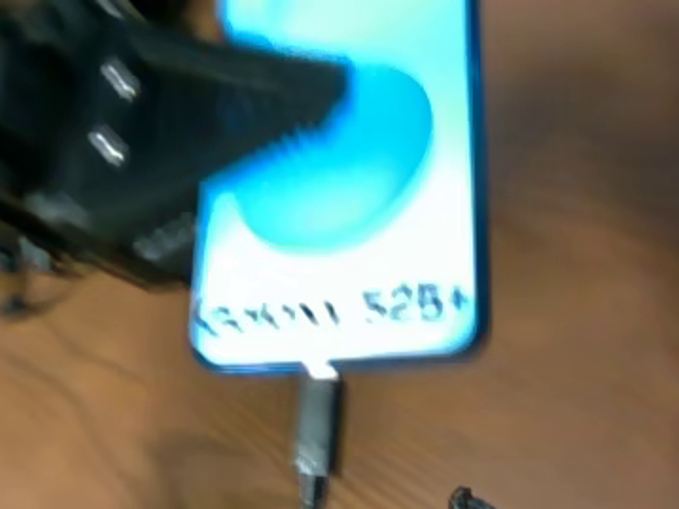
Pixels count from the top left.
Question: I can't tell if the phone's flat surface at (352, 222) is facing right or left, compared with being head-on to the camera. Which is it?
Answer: Left

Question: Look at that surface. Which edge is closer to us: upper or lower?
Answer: The lower edge

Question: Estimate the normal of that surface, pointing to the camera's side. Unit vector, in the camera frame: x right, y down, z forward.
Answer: (-0.37, -0.33, -0.87)

